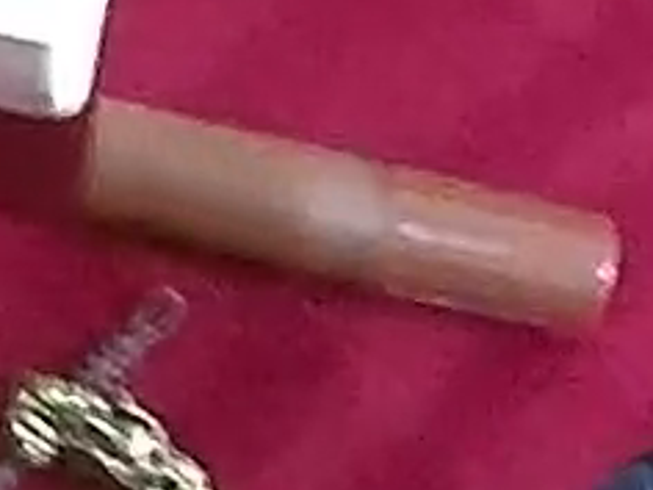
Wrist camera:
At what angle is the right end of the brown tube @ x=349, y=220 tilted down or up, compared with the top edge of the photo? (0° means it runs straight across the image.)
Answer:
14° down
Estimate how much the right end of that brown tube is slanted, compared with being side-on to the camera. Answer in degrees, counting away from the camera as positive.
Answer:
8
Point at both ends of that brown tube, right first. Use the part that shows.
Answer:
x=615, y=284 and x=82, y=153
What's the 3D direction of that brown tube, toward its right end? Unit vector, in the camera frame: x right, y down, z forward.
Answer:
[0.96, 0.24, 0.12]
